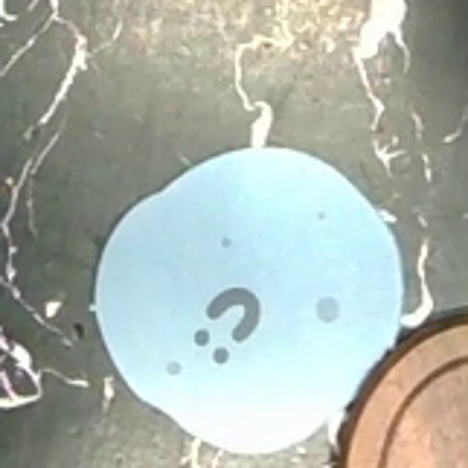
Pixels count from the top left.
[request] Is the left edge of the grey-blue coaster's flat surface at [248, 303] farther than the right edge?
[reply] No.
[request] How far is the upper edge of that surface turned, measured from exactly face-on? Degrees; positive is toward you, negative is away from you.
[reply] 8
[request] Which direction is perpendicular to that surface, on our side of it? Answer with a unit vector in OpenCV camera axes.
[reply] [0.15, 0.09, -0.98]
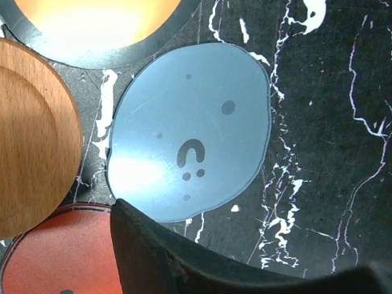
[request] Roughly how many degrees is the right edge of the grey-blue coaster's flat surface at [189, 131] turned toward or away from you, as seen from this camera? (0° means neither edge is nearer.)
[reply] Away from me by 32 deg.
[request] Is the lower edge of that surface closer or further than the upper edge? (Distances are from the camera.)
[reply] Further.
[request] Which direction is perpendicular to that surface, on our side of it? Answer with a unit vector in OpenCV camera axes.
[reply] [0.52, 0.27, -0.81]
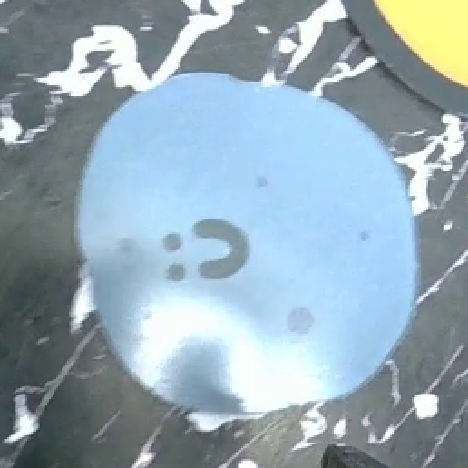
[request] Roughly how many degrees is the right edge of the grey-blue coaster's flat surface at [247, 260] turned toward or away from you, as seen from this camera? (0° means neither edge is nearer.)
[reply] Away from me by 12 deg.
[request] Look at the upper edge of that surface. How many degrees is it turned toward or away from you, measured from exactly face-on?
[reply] Away from me by 4 deg.
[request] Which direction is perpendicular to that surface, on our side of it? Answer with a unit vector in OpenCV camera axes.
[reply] [0.19, -0.10, -0.98]
